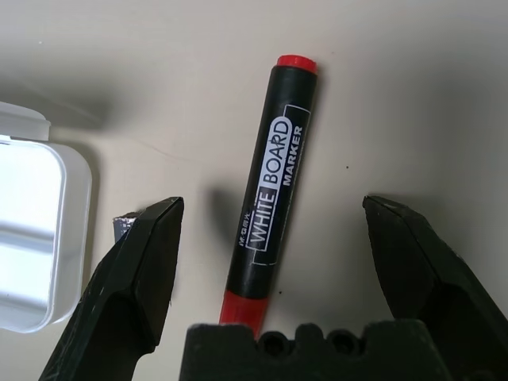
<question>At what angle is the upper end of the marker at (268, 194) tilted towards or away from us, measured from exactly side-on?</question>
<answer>towards by 6 degrees</answer>
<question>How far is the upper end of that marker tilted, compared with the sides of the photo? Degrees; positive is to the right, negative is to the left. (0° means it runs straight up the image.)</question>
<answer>12</answer>
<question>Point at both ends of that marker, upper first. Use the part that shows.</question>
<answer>(298, 55) and (238, 332)</answer>
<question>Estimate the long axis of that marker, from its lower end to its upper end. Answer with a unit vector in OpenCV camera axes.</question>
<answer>[0.21, -0.97, -0.08]</answer>
